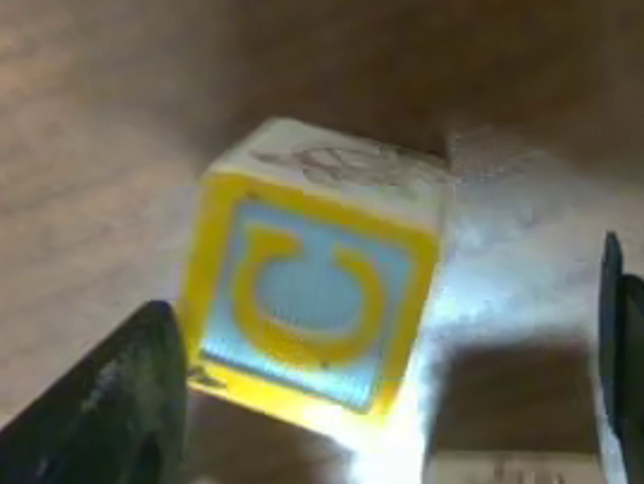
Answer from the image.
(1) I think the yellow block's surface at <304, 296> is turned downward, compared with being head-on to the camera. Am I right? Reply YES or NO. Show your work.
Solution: Normal (right, down, forward): (-0.22, 0.23, -0.95)
Result: YES
